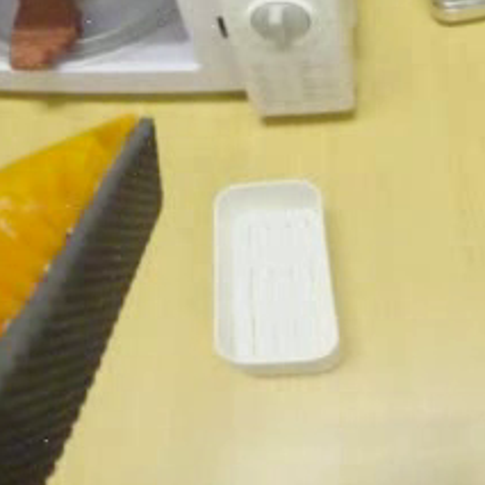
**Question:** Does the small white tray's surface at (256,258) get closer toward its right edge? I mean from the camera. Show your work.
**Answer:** Normal (right, down, forward): (-0.14, -0.46, -0.88)
Result: Yes.

